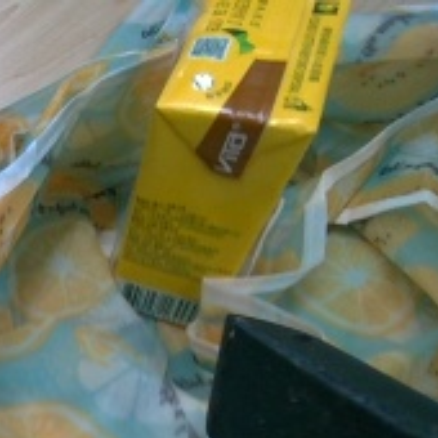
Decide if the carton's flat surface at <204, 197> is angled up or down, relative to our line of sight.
Down.
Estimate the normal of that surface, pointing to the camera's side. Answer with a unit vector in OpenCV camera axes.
[-0.19, 0.69, -0.70]
